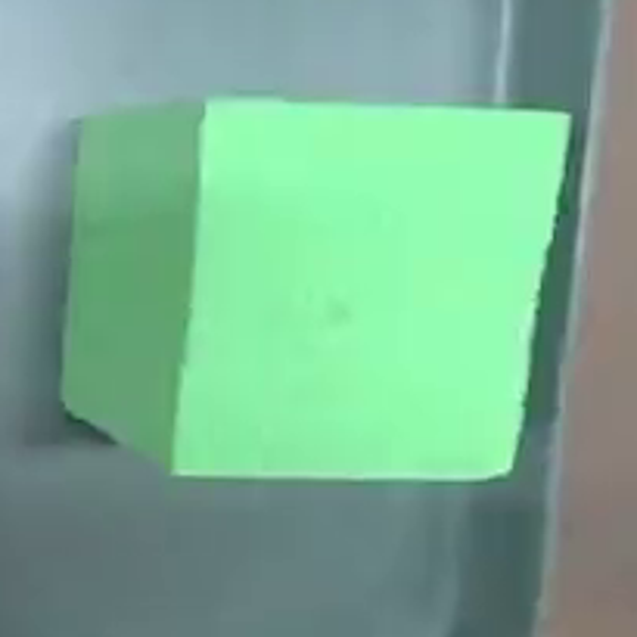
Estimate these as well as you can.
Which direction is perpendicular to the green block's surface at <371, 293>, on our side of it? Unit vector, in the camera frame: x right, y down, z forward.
x=0.45, y=0.11, z=-0.89
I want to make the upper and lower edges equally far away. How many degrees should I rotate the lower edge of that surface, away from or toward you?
turn it 6 degrees toward me
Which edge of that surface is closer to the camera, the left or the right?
left
